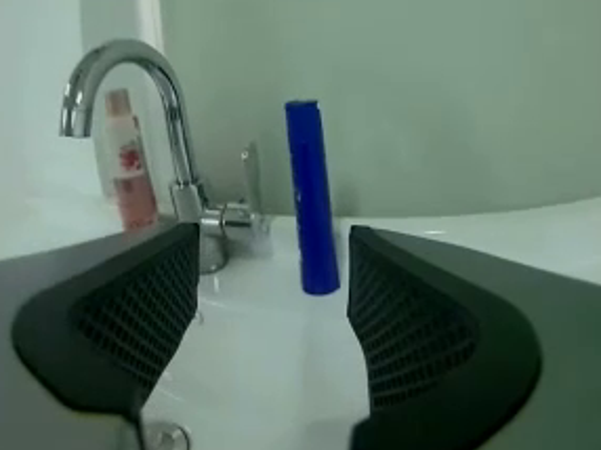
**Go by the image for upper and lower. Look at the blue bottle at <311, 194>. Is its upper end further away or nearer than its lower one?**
Nearer

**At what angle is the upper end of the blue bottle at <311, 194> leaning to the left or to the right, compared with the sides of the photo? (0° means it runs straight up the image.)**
7 degrees left

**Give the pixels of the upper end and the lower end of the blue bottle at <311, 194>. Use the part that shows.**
<300, 100> and <322, 293>

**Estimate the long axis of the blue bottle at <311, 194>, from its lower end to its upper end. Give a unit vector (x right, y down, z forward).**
[-0.11, -0.90, -0.42]

